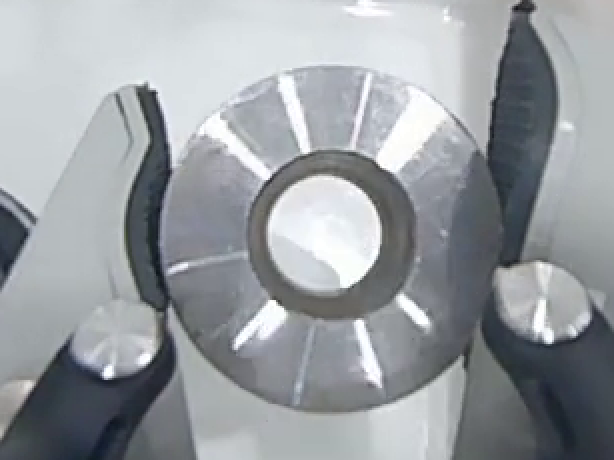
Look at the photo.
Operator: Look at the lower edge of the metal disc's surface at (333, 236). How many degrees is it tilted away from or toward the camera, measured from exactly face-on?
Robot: 2 degrees toward
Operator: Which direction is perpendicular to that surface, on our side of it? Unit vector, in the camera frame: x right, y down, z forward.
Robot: (-0.01, -0.05, -1.00)
